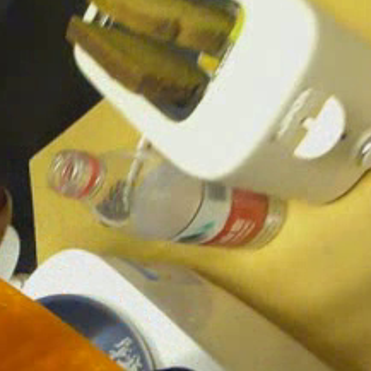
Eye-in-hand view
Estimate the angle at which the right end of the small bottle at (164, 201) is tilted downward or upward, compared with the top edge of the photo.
Down by 16°.
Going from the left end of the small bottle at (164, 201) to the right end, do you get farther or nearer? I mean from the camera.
Farther.
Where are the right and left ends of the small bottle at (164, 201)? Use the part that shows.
(279, 231) and (49, 167)
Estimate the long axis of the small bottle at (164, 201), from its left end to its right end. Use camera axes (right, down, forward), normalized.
(0.71, 0.26, 0.65)
